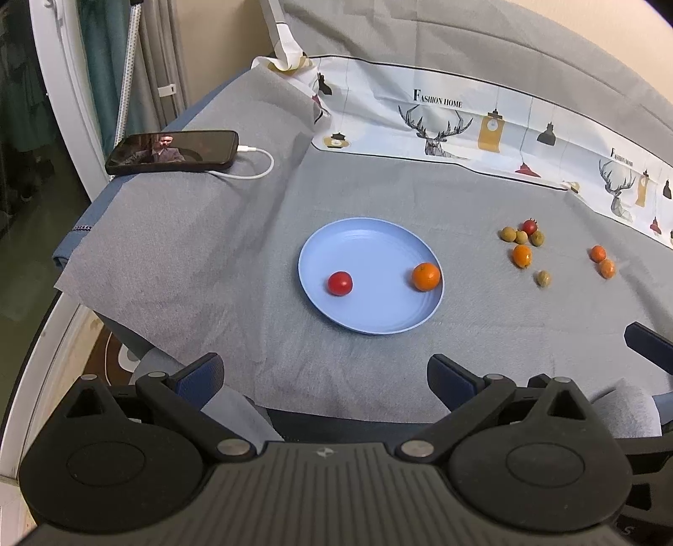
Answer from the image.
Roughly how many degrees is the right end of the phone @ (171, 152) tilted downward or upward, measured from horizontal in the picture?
upward by 5 degrees
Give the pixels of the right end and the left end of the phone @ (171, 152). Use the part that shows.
(238, 148) and (105, 159)
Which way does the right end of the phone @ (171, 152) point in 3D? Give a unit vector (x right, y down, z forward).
x=0.96, y=-0.03, z=0.28
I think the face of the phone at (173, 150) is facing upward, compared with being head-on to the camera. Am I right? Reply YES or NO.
YES
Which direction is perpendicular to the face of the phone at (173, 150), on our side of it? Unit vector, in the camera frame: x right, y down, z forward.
x=0.21, y=-0.57, z=-0.80
